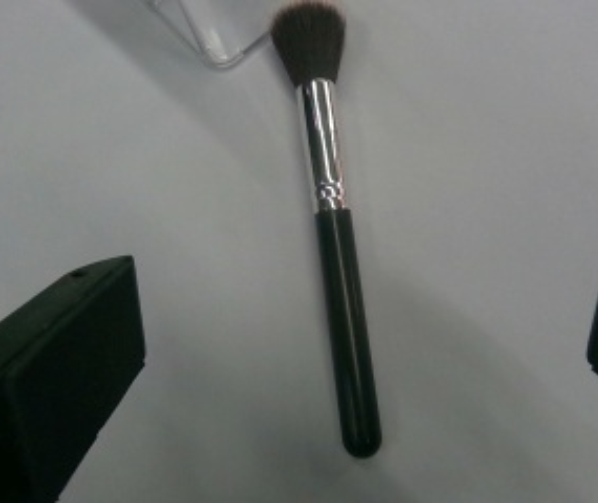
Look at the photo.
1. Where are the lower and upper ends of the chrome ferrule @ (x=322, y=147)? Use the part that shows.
(x=329, y=210) and (x=314, y=80)
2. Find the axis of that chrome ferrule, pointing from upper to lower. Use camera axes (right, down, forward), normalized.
[0.09, 0.98, -0.19]
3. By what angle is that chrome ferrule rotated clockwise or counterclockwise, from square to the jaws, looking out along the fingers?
Counterclockwise by 7 deg
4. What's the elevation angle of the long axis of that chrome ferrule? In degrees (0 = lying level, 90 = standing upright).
2 deg
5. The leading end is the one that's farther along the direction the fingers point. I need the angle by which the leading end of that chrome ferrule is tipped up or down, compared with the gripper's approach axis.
Up by 61 deg
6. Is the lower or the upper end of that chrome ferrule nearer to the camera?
The lower end
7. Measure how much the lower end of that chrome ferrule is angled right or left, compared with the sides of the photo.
Right by 6 deg
